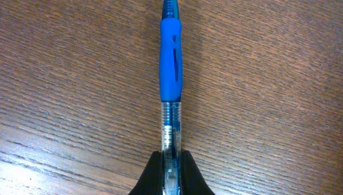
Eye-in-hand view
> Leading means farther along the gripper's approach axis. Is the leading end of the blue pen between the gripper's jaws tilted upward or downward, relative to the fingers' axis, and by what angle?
up by 65°
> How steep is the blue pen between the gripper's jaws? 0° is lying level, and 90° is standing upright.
1°
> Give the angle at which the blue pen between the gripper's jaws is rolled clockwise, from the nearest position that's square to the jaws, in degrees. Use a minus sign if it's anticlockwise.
-1
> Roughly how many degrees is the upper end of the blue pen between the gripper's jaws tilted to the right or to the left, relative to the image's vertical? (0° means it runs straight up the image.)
0°
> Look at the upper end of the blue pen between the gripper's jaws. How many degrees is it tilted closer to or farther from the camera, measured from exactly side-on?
closer by 1°
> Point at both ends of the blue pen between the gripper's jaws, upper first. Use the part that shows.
<170, 0> and <171, 194>
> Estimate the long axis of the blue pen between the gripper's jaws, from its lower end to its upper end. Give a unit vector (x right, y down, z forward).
x=0.00, y=-1.00, z=-0.01
